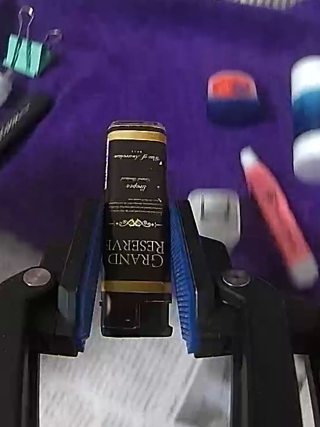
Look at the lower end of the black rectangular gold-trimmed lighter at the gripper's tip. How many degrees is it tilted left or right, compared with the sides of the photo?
1 degree left
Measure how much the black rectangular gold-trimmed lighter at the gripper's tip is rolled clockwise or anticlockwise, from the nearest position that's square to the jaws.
1 degree clockwise
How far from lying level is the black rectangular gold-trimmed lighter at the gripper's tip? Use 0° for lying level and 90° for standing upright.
8 degrees
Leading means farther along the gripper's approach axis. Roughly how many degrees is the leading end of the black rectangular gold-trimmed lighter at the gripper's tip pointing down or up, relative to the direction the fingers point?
48 degrees up
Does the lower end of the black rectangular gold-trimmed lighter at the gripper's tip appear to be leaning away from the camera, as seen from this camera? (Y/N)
N
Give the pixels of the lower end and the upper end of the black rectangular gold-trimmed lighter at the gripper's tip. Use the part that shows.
(133, 336) and (136, 121)
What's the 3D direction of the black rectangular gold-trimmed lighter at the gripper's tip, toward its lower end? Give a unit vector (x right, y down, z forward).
[0.01, 0.98, -0.21]
